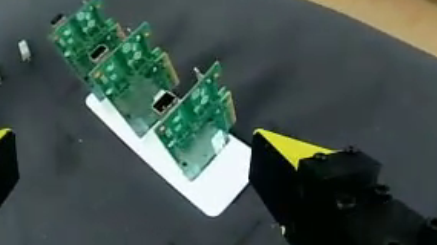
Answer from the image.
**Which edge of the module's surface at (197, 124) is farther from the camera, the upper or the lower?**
Lower.

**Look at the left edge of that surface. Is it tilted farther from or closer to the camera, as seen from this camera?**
Closer.

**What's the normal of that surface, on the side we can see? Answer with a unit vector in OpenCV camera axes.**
(0.75, 0.52, -0.40)

